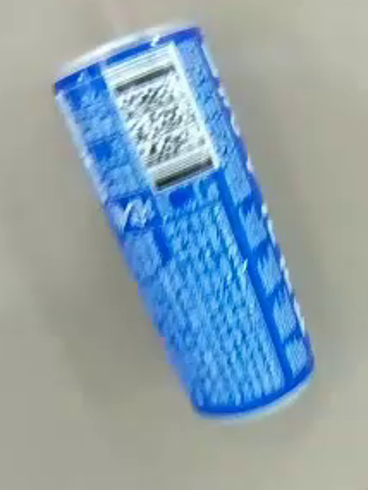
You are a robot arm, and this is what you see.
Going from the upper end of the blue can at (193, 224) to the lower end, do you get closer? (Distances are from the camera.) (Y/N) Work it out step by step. Ends: lower (259, 412); upper (121, 38)
Axis, upper to lower (right, down, forward): (0.34, 0.91, 0.25)
Result: N
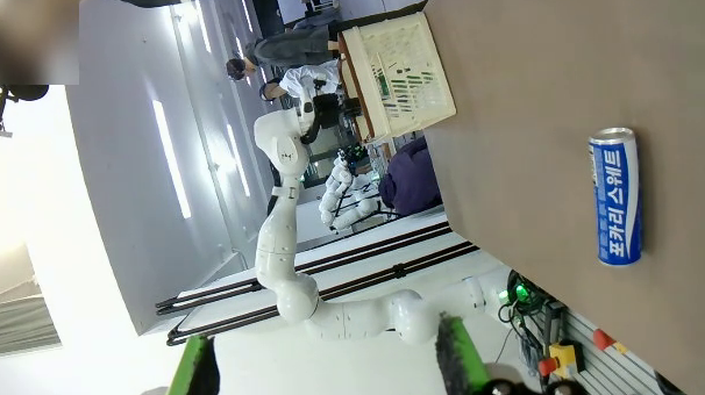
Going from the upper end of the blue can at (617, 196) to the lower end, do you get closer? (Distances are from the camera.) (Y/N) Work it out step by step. Ends: lower (621, 265); upper (609, 128)
Axis, upper to lower (right, down, forward): (0.28, 0.93, 0.22)
Result: N
